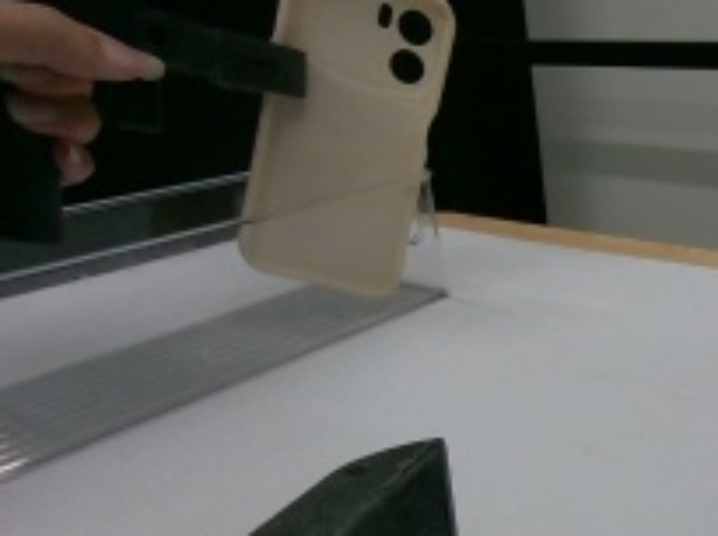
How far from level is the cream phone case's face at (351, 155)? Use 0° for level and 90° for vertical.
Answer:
72 deg
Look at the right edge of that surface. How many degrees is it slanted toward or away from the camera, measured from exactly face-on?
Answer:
7 deg toward the camera
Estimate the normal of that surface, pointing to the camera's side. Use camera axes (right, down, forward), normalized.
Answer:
(-0.11, -0.01, -0.99)
